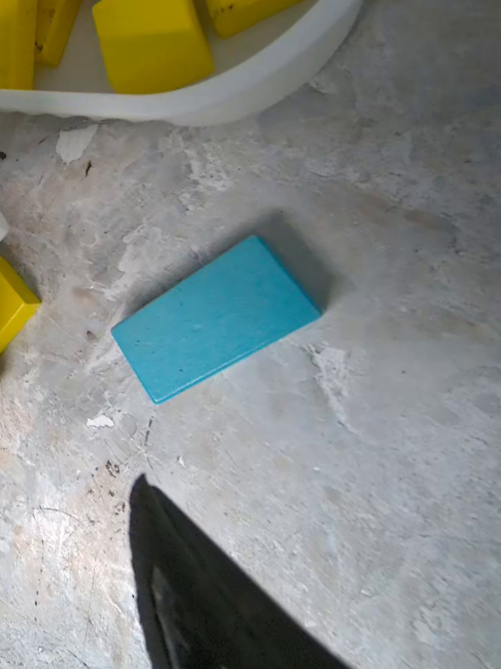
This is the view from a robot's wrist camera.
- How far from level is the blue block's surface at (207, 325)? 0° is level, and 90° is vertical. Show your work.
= Normal (right, down, forward): x=-0.13, y=0.09, z=-0.99
Up: x=-0.14, y=0.08, z=-0.99
Result: 1 degree
